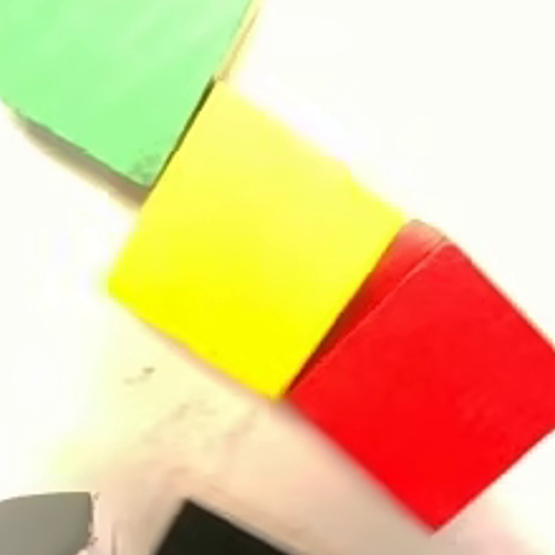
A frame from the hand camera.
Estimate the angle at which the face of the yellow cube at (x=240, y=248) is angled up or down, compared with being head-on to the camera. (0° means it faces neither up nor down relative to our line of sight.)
down by 7 degrees
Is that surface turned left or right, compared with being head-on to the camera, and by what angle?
left by 2 degrees
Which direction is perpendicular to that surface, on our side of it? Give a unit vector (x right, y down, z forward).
[-0.01, 0.14, -0.99]
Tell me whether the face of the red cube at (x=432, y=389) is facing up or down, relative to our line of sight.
down
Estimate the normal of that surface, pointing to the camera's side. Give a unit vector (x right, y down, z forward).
[0.01, 0.14, -0.99]
